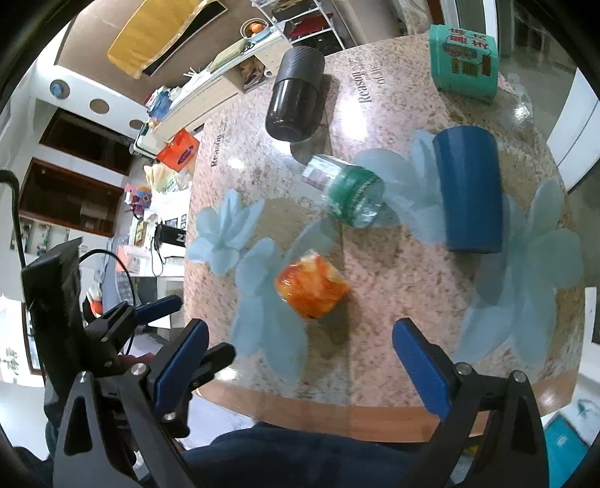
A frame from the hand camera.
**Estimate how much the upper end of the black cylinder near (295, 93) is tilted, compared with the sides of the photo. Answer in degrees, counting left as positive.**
-12

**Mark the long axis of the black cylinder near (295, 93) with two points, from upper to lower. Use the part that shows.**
(306, 46) and (286, 141)

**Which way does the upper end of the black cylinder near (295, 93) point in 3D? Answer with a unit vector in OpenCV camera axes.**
x=0.14, y=-0.99, z=-0.04

